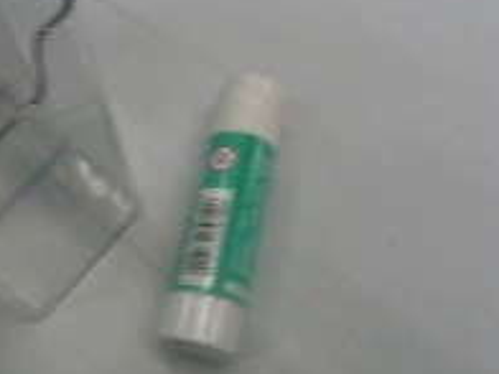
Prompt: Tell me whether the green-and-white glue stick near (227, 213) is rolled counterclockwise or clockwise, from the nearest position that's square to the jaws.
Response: Clockwise

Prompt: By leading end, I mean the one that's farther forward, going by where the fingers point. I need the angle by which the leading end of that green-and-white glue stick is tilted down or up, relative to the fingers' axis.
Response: 46 degrees up

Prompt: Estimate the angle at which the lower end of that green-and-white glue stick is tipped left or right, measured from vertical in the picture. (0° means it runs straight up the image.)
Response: 13 degrees left

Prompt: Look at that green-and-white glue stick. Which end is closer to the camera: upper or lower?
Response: Lower

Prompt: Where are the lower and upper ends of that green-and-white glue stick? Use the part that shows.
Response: (194, 353) and (260, 76)

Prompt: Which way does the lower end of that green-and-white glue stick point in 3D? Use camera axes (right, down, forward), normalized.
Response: x=-0.19, y=0.88, z=-0.44

